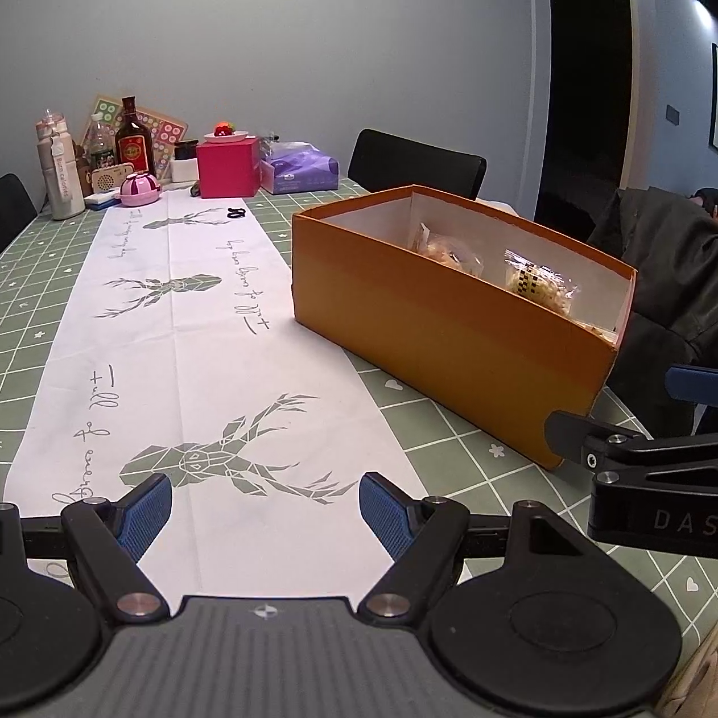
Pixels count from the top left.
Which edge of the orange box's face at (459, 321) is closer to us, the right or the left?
Right.
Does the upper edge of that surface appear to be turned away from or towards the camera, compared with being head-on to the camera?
Towards.
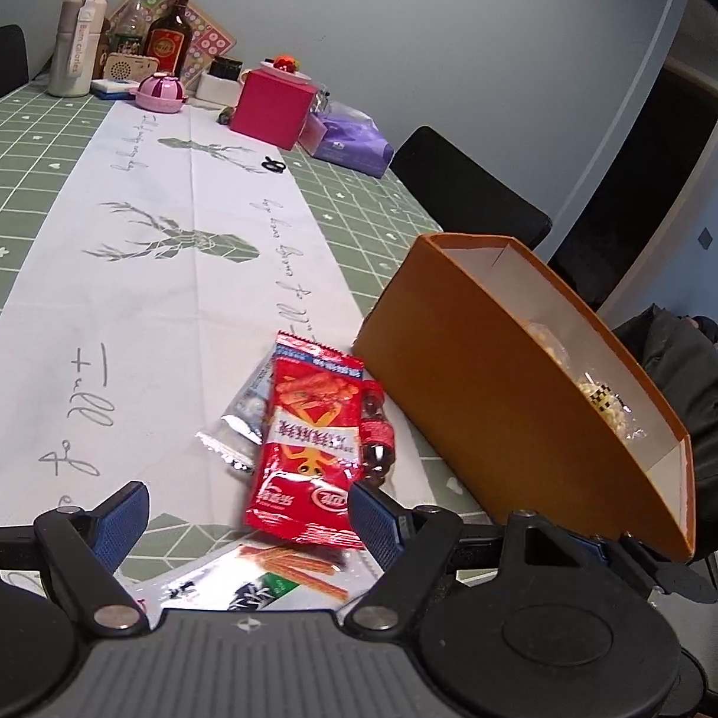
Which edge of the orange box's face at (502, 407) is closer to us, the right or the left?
Right.
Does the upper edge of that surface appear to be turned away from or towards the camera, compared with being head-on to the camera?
Towards.
